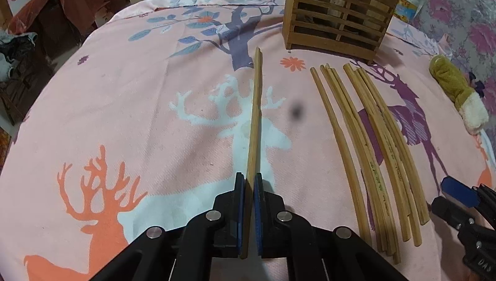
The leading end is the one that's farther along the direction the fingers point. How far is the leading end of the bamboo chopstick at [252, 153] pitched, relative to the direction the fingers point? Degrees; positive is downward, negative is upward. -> -40
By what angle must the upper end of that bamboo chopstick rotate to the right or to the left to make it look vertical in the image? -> turn it 4° to the left
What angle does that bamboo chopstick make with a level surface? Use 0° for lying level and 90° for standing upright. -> 0°
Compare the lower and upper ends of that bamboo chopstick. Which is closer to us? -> the lower end
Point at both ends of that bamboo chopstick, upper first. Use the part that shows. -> [260, 47] and [244, 258]
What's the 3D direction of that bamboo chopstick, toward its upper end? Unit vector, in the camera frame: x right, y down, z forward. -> (0.08, -0.85, 0.53)
